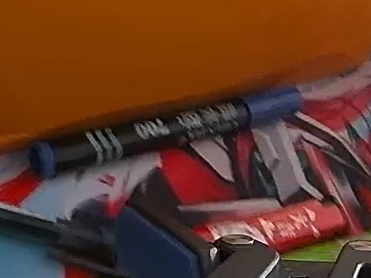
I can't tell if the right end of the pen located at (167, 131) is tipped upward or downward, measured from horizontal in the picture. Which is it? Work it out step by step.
Ends: right (302, 97); left (29, 161)
Result: up
